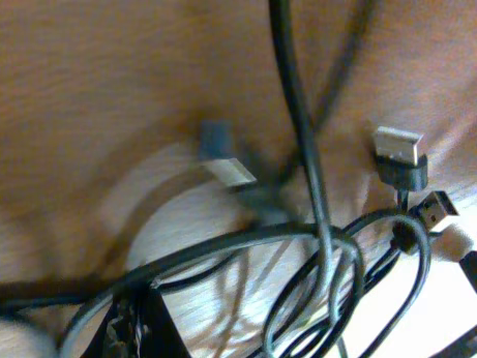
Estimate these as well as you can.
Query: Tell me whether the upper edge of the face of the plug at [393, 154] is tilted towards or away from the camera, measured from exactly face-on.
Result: Towards the camera
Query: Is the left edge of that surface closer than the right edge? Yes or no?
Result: No
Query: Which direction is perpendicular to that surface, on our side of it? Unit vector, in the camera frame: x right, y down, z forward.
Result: (-0.51, 0.66, -0.55)
